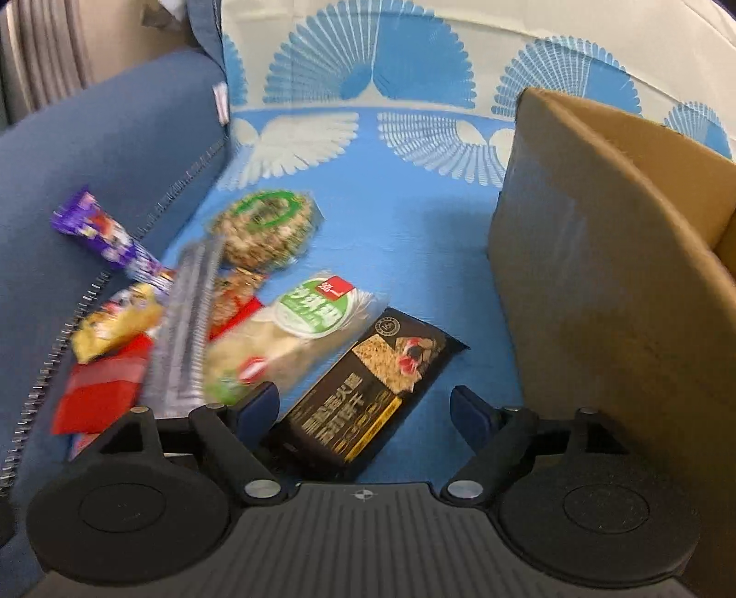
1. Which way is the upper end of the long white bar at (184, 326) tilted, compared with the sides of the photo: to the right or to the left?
Right.
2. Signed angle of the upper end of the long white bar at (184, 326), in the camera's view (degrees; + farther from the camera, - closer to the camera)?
45
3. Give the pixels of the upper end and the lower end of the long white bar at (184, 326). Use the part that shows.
(208, 231) and (169, 422)
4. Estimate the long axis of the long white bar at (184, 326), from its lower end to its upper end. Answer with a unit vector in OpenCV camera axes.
x=-0.20, y=-0.68, z=0.70
